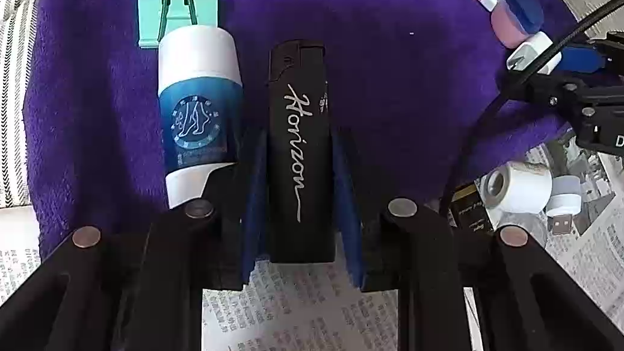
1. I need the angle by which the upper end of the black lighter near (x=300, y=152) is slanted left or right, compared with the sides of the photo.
left by 1 deg
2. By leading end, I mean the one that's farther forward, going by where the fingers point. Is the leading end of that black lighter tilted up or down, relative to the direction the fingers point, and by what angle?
up by 46 deg
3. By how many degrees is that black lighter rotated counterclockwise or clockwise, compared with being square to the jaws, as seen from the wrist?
counterclockwise by 1 deg
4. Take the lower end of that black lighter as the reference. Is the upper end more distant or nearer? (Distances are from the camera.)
more distant
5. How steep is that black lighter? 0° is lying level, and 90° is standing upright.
4 deg
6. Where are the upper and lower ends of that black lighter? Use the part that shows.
(x=299, y=39) and (x=302, y=263)
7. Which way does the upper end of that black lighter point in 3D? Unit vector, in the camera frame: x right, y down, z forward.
x=-0.02, y=-0.99, z=0.14
